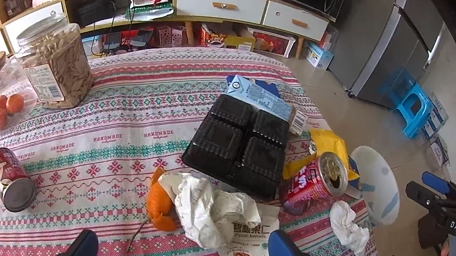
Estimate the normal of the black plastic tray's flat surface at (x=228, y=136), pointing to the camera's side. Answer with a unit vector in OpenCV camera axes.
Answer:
(0.26, -0.67, -0.70)
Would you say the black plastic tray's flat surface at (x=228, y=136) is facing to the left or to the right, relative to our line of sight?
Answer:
Right.
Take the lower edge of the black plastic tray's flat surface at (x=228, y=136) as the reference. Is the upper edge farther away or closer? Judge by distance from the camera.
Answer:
Farther away.
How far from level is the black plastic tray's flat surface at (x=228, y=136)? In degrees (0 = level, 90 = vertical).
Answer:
1 degree.
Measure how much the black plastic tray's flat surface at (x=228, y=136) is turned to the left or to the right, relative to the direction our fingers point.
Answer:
Right by 6 degrees.
